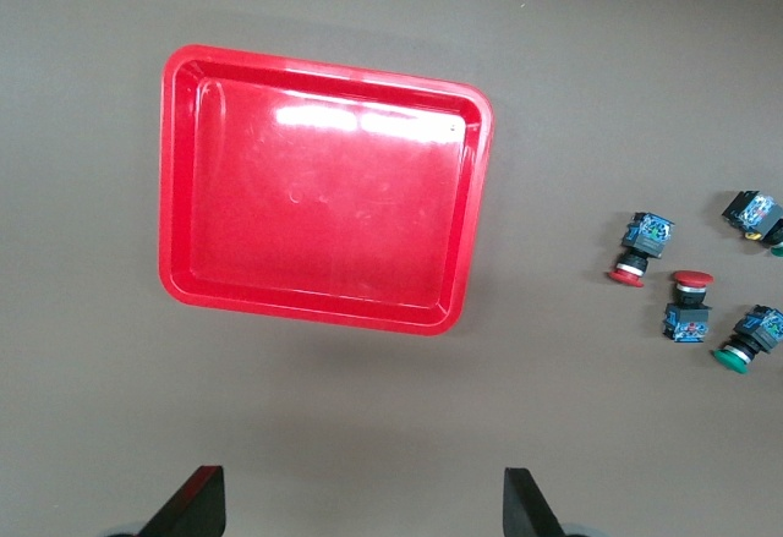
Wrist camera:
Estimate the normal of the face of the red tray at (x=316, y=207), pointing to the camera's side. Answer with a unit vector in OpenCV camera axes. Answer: [0.00, 0.18, -0.98]
